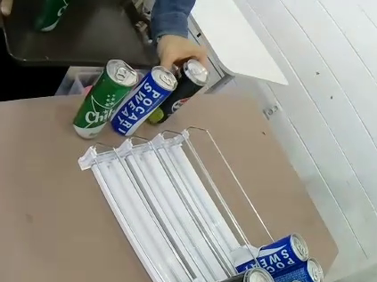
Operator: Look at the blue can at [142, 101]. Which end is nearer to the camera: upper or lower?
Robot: the upper end
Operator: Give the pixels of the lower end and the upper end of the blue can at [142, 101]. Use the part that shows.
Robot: [116, 131] and [169, 71]
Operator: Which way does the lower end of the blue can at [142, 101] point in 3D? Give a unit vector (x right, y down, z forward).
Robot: x=-0.63, y=0.56, z=0.54
